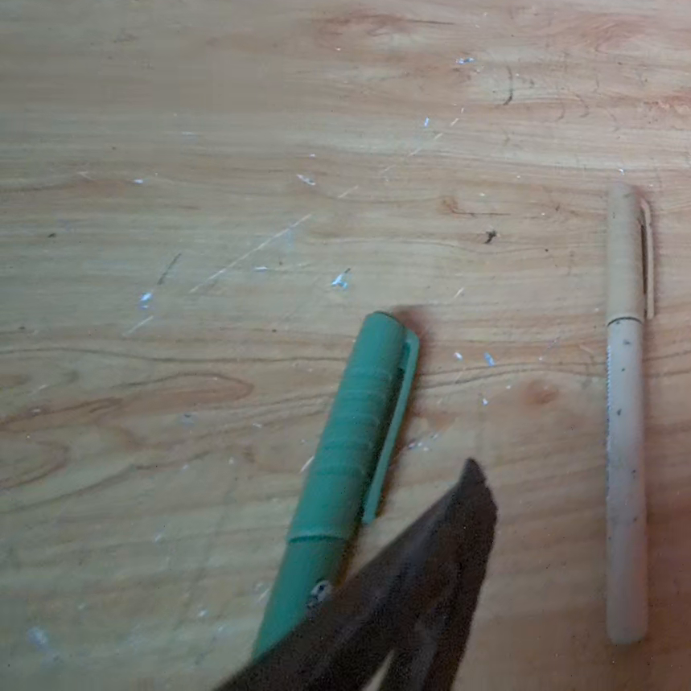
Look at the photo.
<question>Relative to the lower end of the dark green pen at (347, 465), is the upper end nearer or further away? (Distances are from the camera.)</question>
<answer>Further away</answer>
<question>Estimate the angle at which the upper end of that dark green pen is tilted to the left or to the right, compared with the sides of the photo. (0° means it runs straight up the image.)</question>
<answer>19° right</answer>
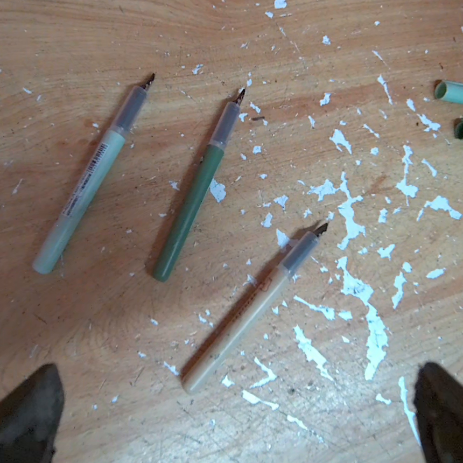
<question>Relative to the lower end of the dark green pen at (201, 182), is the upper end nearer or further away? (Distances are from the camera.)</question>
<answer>Further away</answer>
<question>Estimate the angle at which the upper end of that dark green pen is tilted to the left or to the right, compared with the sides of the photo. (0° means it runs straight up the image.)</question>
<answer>23° right</answer>
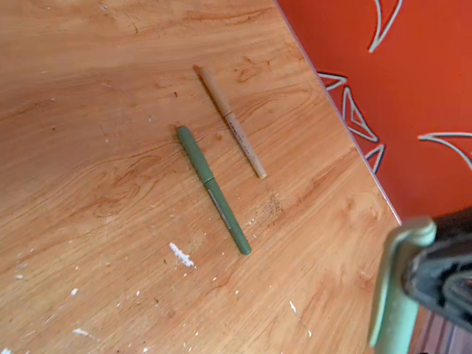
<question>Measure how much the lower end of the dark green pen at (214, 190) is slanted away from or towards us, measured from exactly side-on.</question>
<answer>0°</answer>
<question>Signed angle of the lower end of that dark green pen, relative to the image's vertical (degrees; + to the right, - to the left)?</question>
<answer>28</answer>
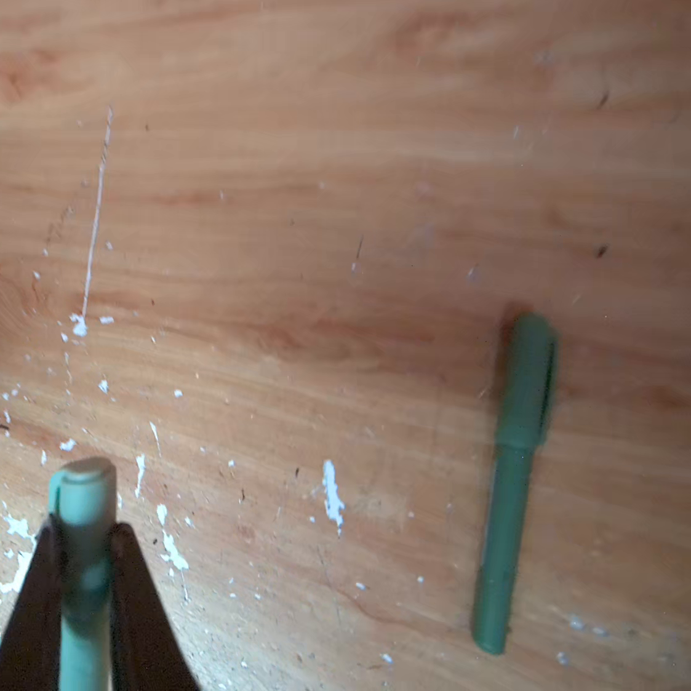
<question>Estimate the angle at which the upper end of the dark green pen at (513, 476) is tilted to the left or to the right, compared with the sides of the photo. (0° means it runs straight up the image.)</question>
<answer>9° right</answer>
